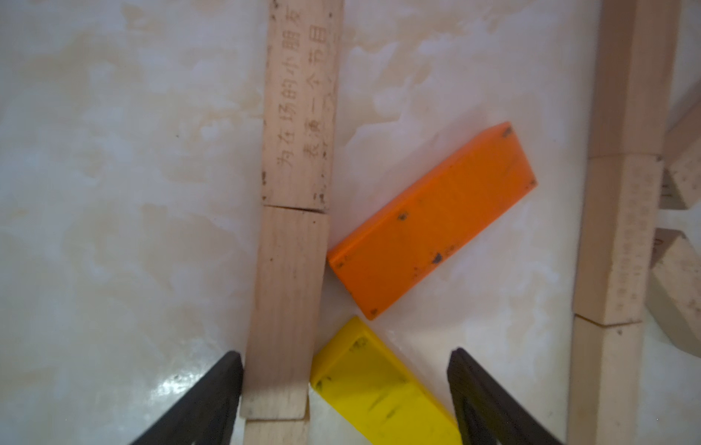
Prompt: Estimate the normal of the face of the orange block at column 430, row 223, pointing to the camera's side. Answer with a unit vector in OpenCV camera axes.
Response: (0.21, 0.11, -0.97)

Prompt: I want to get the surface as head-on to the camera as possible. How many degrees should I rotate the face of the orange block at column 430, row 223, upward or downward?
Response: Turn it 7 degrees up.

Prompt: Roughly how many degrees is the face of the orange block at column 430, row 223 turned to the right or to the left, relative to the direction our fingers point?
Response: 11 degrees right.

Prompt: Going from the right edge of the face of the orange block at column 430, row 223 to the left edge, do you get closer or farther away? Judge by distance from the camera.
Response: Closer.

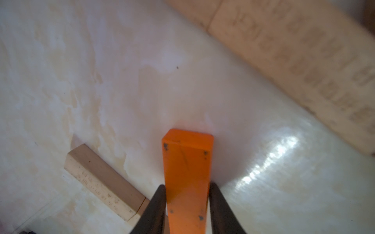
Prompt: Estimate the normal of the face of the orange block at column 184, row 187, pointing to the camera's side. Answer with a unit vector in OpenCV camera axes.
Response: (-0.24, 0.37, -0.90)

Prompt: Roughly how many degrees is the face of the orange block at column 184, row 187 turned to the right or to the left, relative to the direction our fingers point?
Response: 14 degrees left.

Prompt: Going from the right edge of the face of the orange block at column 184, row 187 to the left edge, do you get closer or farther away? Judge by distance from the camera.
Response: Farther away.

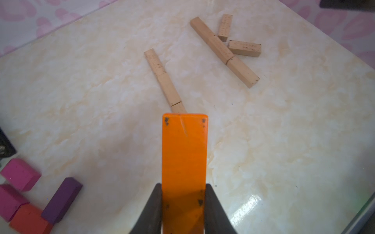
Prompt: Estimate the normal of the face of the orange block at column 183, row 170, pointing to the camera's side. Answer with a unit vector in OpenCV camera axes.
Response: (0.00, 0.05, -1.00)

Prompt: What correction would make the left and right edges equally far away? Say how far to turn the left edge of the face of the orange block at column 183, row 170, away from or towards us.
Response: Turn it 2 degrees towards us.

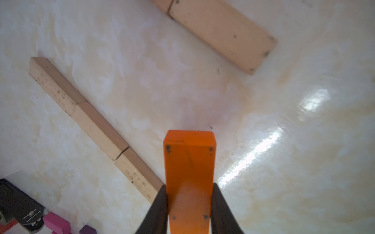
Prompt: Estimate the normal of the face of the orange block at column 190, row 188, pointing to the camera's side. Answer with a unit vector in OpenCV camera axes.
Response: (-0.13, 0.35, -0.93)

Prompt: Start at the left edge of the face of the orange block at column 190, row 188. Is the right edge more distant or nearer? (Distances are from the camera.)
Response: Nearer.

